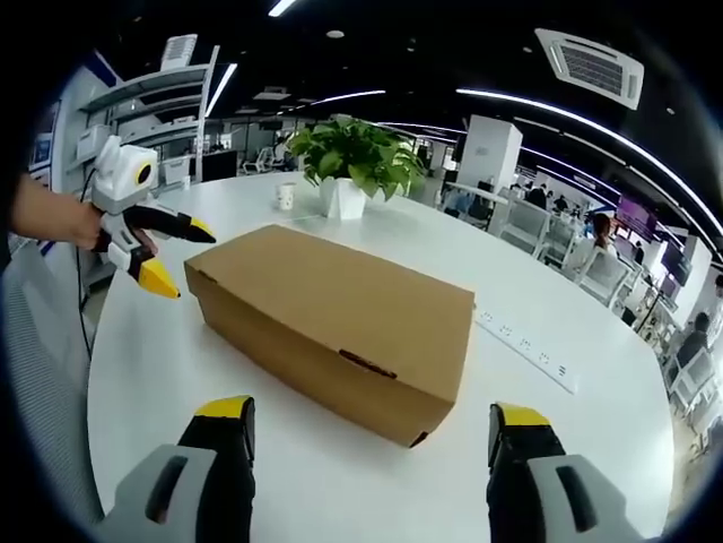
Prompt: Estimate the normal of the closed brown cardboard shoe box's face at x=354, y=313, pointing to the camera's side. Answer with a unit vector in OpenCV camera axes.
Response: x=0.13, y=-0.87, z=-0.48

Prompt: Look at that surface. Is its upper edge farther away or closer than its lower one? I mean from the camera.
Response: Farther away.

